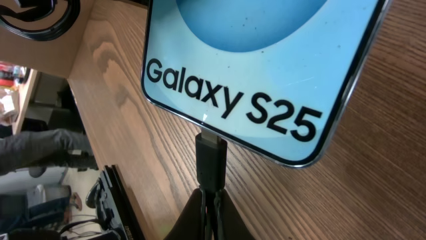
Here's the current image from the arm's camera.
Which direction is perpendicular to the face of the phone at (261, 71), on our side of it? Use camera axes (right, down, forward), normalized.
(-0.56, 0.15, -0.82)
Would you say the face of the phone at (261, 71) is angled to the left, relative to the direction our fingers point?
Yes.
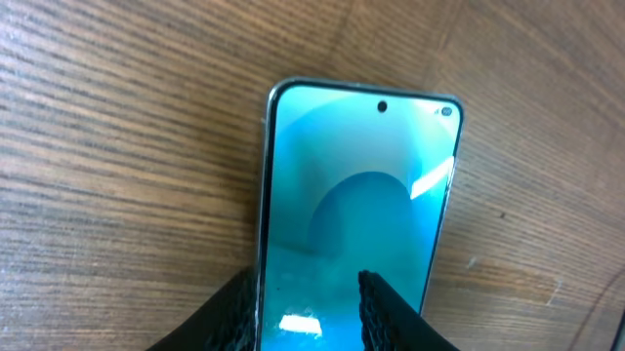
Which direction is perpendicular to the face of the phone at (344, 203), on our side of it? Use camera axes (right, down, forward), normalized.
(0.35, 0.24, -0.90)
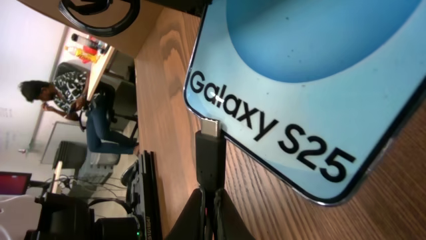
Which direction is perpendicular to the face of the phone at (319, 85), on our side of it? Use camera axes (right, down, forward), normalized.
(-0.70, 0.08, -0.71)
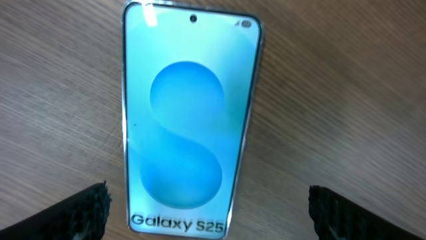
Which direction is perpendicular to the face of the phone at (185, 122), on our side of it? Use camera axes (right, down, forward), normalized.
(0.01, 0.32, -0.95)
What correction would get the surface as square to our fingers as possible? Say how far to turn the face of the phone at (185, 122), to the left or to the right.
Turn it to the left by 1°.
